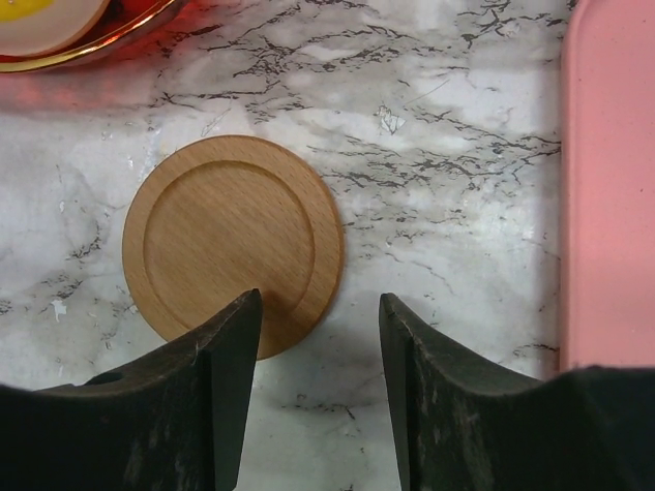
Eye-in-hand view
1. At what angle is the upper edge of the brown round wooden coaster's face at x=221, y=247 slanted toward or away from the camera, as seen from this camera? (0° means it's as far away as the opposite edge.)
0°
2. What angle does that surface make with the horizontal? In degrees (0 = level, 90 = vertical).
0°
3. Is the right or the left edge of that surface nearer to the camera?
The right edge
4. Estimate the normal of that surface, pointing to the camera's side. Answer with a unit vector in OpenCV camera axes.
[-0.13, 0.00, -0.99]
